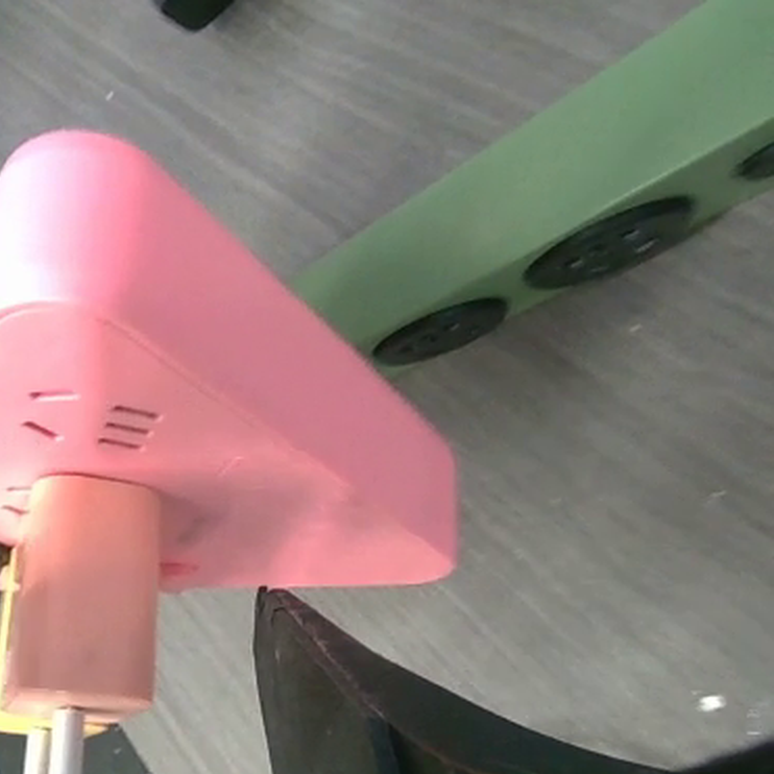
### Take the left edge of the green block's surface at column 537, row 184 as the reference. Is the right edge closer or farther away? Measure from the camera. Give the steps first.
Normal (right, down, forward): x=-0.51, y=-0.02, z=-0.86
Result: Closer

